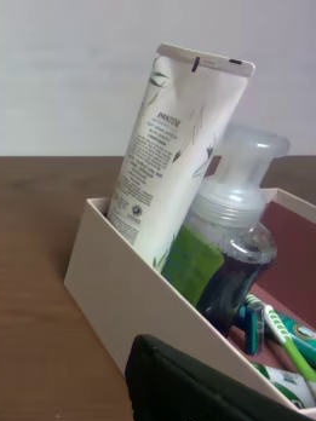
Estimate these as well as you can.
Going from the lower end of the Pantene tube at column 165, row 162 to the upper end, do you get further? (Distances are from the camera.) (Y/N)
N
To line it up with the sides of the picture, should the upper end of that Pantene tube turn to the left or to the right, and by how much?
turn it to the left by 20°
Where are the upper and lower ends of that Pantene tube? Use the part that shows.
column 206, row 48 and column 129, row 261
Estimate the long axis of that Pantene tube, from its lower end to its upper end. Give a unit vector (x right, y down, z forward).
x=0.29, y=-0.91, z=-0.30
